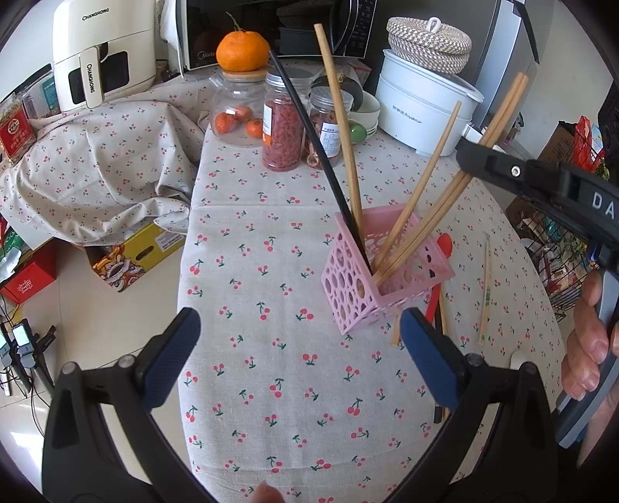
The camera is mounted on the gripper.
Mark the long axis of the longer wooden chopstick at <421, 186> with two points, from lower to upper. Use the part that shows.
<373, 269> and <459, 100>

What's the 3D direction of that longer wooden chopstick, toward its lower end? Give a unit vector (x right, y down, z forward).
x=-0.46, y=0.83, z=0.31

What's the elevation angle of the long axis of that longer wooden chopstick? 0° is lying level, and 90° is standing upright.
50 degrees.

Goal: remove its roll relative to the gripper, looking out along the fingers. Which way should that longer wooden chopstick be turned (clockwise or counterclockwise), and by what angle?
Turn it 26 degrees counterclockwise.

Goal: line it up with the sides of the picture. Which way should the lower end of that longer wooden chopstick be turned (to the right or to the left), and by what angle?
Turn it 27 degrees to the right.

